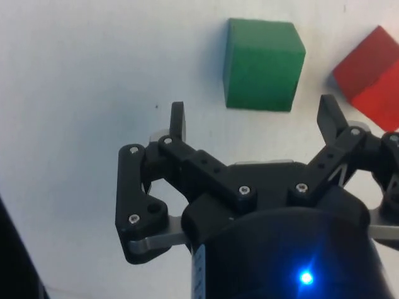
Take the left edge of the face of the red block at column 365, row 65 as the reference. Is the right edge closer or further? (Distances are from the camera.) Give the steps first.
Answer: Normal (right, down, forward): (-0.79, -0.44, -0.43)
Result: closer
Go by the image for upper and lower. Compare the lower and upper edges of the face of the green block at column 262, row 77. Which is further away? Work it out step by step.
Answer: Normal (right, down, forward): (-0.05, 0.60, -0.80)
Result: the lower edge
